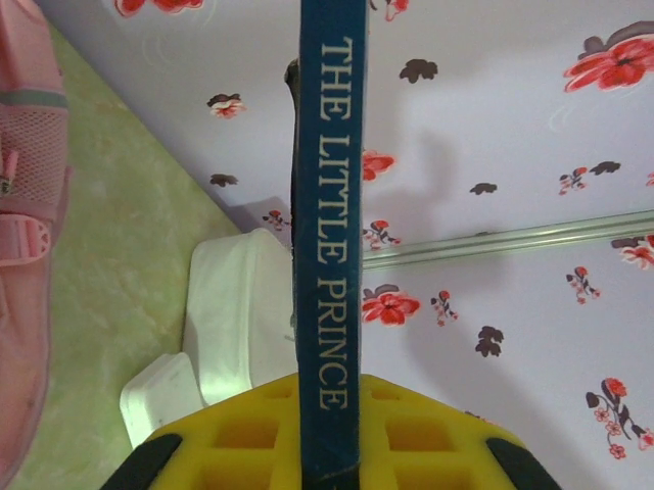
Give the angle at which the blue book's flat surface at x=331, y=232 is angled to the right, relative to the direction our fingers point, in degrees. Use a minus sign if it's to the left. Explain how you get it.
Normal (right, down, forward): x=0.02, y=0.09, z=-1.00
Fingers: x=0.02, y=-0.49, z=0.87
Result: 2
